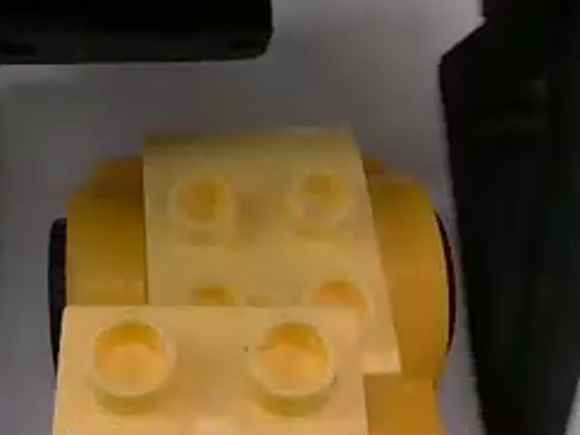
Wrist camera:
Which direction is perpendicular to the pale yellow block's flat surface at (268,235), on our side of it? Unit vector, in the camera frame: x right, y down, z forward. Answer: (0.14, -0.46, -0.88)
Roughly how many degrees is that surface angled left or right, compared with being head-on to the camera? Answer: 8 deg right
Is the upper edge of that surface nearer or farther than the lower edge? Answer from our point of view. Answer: farther
